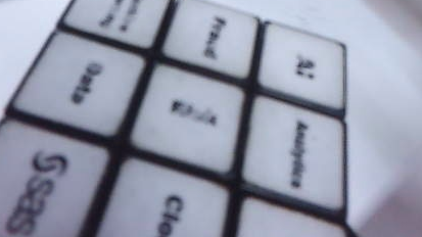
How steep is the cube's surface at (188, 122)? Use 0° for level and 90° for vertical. 17°
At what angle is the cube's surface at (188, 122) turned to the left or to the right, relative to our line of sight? 12° right
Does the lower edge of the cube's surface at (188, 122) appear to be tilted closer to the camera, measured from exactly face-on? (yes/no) Yes
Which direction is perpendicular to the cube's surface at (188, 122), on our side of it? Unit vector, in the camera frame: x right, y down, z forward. [0.21, -0.55, -0.81]
